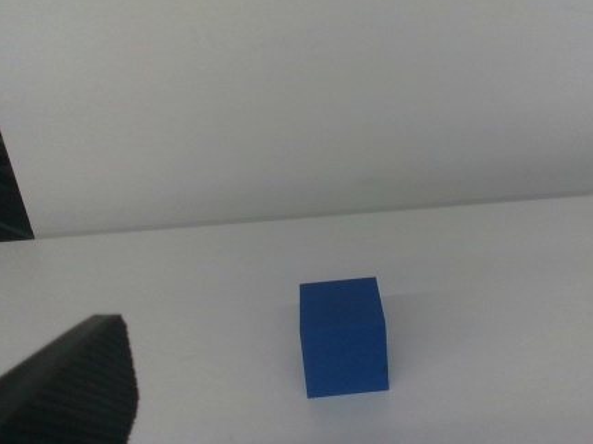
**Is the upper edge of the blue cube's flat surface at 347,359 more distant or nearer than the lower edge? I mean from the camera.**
nearer

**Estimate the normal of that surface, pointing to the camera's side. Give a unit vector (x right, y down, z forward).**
(0.00, 0.51, -0.86)

